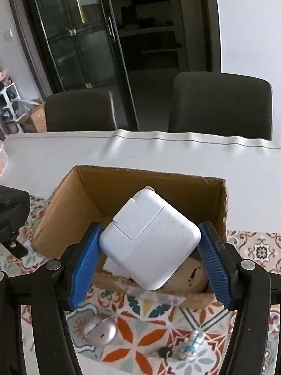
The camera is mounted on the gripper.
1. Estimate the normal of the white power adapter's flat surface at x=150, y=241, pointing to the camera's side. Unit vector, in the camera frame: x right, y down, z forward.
x=-0.16, y=-0.25, z=-0.95
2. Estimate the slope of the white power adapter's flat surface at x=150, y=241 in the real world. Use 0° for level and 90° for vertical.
26 degrees
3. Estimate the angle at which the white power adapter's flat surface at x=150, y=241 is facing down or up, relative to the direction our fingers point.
33 degrees up
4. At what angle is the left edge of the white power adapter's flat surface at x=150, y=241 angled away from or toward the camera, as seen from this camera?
7 degrees away
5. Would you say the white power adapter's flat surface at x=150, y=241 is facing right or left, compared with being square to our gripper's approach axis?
left
